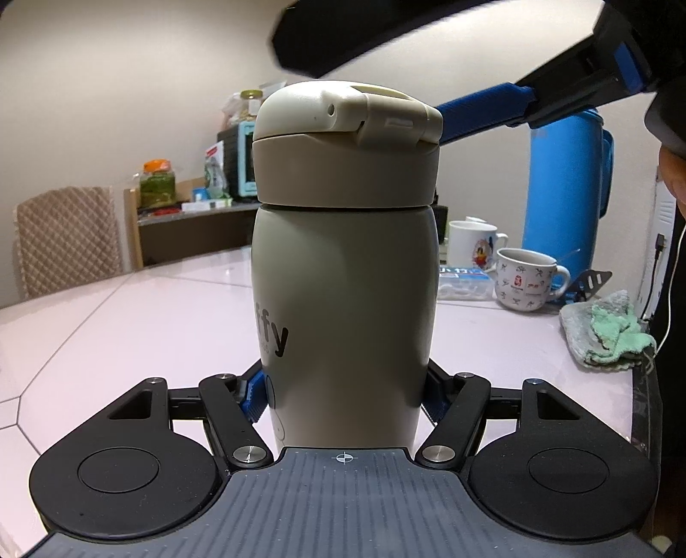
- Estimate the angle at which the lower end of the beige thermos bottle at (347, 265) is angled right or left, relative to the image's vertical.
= left by 2°
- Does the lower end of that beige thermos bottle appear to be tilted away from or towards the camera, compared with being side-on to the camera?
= away
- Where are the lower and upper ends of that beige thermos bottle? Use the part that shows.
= (342, 450) and (353, 81)
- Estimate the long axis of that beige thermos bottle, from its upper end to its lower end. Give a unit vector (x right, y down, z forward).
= x=-0.02, y=0.97, z=0.26
